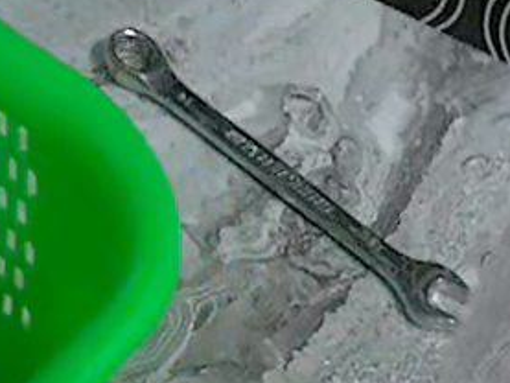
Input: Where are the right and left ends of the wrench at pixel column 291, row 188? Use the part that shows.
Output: column 458, row 320 and column 104, row 39
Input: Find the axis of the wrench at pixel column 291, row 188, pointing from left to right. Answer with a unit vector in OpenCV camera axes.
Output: x=0.75, y=0.50, z=-0.43
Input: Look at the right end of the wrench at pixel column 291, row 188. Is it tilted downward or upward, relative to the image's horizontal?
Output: Downward.
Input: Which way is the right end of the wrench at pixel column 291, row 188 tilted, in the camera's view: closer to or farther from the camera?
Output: Closer to the camera.
